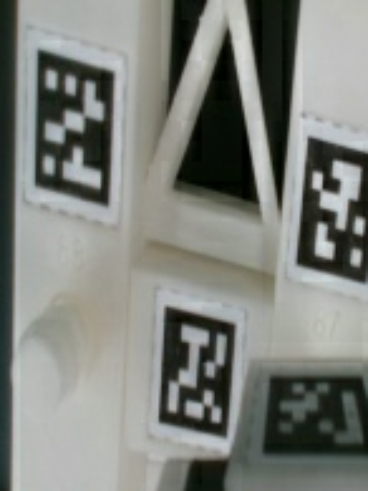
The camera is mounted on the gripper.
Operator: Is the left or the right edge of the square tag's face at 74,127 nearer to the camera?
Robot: the right edge
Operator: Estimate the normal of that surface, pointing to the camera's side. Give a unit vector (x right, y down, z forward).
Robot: [-0.20, 0.18, -0.96]
